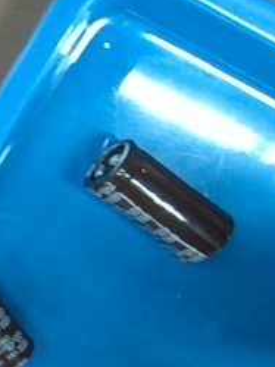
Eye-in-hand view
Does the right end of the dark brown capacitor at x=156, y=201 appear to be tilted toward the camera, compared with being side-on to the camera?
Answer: nope
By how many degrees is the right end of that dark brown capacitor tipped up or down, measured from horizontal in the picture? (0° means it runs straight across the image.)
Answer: 40° down
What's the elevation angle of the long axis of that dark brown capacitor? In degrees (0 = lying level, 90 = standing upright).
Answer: 1°
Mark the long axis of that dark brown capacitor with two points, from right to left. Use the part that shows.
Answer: x=216, y=251 and x=101, y=155
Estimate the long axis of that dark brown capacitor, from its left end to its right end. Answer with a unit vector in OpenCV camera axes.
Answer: x=0.68, y=0.64, z=0.37
